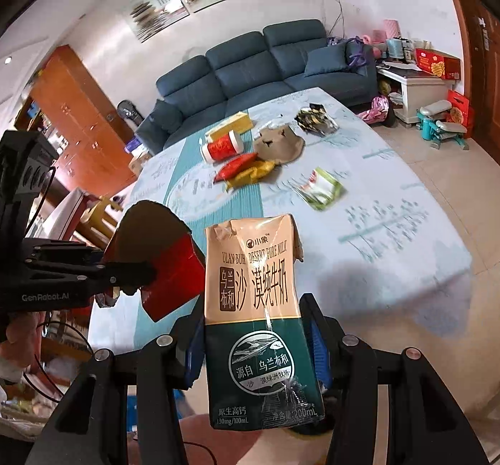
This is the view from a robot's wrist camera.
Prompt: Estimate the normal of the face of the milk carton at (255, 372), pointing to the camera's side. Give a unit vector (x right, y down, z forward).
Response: [-0.12, -0.58, -0.80]

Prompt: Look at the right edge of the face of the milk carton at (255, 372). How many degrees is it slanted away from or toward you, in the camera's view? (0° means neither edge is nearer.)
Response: 6 degrees toward

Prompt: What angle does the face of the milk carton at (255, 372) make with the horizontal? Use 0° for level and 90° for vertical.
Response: 16 degrees

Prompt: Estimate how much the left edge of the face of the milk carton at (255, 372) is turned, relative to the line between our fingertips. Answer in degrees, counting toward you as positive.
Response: -6

